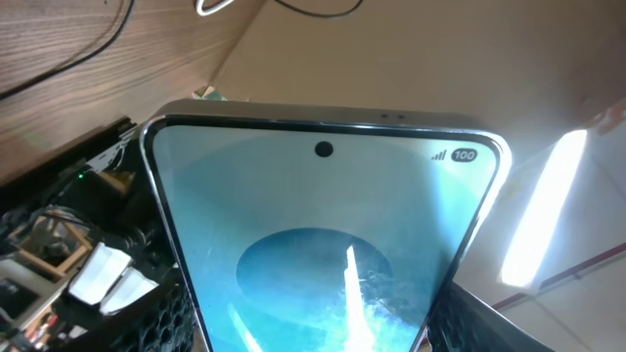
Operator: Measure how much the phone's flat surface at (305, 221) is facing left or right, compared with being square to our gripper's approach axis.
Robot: left by 1°
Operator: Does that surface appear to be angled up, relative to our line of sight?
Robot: no
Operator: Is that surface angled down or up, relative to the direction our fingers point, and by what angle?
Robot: down by 6°
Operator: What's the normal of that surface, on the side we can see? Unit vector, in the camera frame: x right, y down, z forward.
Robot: x=-0.03, y=0.53, z=-0.84
